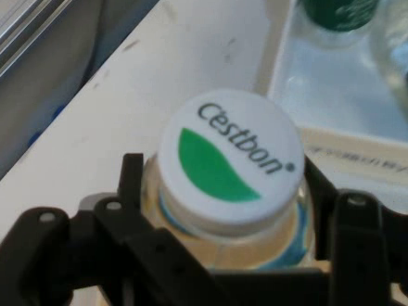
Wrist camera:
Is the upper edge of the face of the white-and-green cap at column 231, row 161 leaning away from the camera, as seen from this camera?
yes
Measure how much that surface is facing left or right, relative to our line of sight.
left by 1 deg
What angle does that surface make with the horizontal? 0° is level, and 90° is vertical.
12 deg
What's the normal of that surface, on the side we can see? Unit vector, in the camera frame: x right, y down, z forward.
x=-0.05, y=-0.51, z=-0.86
